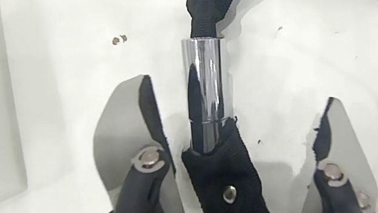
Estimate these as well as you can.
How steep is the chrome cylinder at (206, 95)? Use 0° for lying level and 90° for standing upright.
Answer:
19°
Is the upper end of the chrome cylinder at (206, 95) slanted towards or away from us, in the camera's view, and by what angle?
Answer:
0°
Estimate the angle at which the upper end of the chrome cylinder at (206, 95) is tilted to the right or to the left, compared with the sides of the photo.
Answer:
5° left
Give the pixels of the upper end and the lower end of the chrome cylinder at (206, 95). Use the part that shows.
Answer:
(201, 37) and (210, 152)
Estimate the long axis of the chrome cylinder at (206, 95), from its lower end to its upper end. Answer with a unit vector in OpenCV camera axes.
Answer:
[-0.09, -1.00, -0.03]
